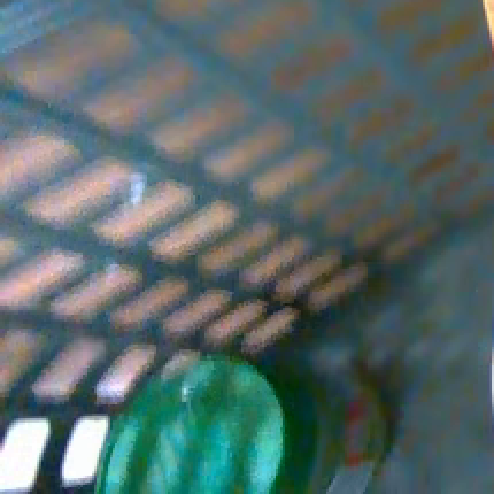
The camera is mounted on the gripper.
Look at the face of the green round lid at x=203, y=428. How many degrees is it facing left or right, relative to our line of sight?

left by 36°

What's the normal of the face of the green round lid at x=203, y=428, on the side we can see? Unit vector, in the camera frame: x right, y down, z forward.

x=-0.56, y=-0.19, z=-0.81

